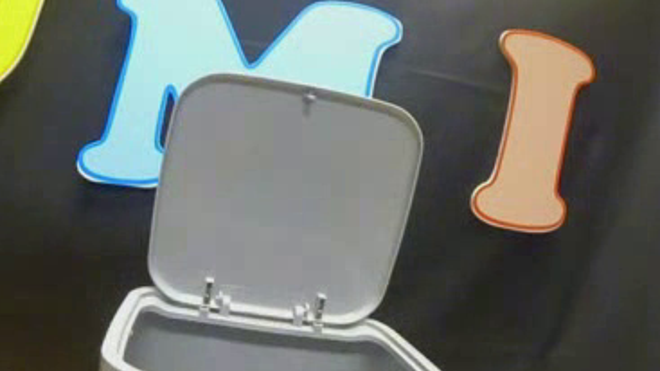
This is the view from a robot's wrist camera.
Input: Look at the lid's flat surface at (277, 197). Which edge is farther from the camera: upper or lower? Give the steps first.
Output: Normal (right, down, forward): (0.19, 0.14, -0.97)
Result: the lower edge
